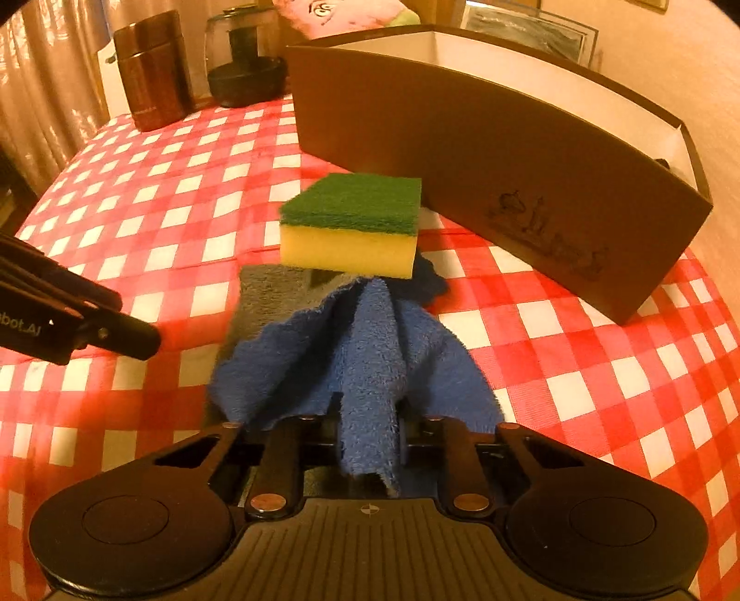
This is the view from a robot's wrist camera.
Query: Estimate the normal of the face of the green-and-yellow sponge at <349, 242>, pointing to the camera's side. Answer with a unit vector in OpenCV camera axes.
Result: [-0.14, 0.39, -0.91]
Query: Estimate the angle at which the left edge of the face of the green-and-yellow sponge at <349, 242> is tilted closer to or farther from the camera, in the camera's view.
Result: Farther from the camera by 11°
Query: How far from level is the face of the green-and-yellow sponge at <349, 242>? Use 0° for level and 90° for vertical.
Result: 60°
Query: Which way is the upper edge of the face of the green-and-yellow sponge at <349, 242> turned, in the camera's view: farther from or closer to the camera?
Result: Closer to the camera
